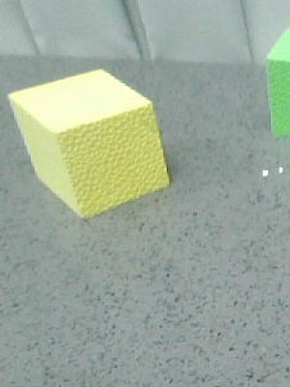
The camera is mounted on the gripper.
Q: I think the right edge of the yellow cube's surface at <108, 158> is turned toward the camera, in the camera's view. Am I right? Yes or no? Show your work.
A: Normal (right, down, forward): (0.49, 0.41, -0.77)
Result: no
